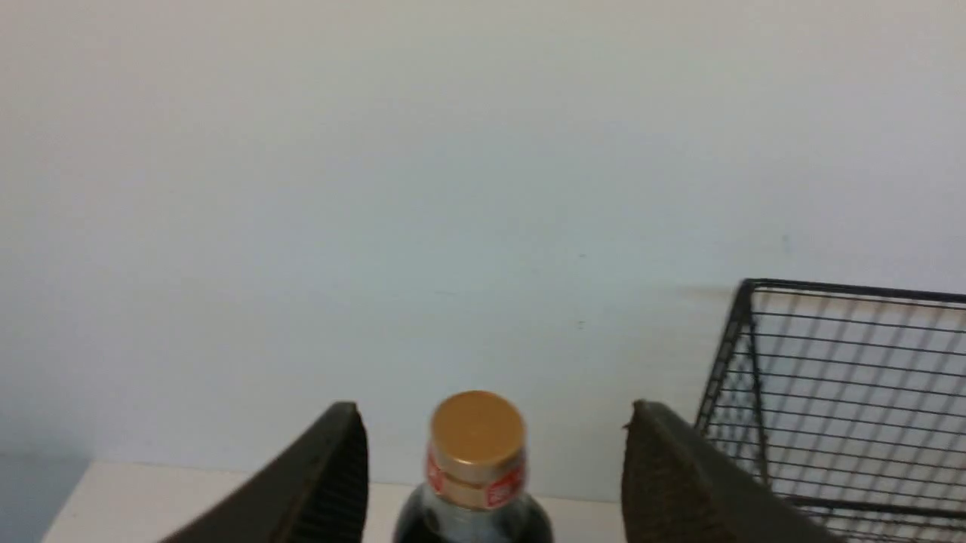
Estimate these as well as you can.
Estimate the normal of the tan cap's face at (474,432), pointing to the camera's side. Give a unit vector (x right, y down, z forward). x=0.04, y=-0.82, z=-0.57
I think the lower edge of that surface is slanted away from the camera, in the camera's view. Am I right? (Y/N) N
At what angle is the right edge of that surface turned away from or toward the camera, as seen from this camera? 2° away
